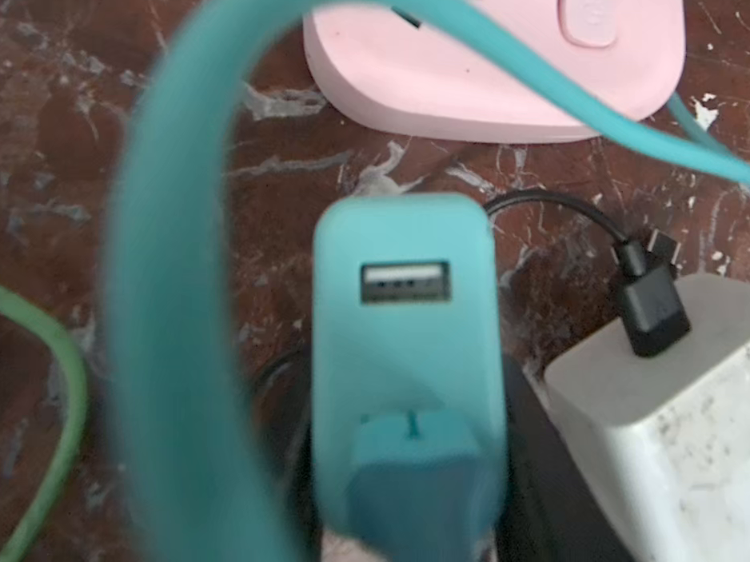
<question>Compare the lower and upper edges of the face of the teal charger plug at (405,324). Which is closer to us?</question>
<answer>The upper edge</answer>
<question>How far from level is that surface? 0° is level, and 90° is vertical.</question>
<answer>13°</answer>
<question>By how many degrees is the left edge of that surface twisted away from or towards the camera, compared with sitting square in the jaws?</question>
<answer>Towards the camera by 1°</answer>
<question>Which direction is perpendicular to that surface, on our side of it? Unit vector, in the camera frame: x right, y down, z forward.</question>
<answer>(-0.04, 0.08, -1.00)</answer>
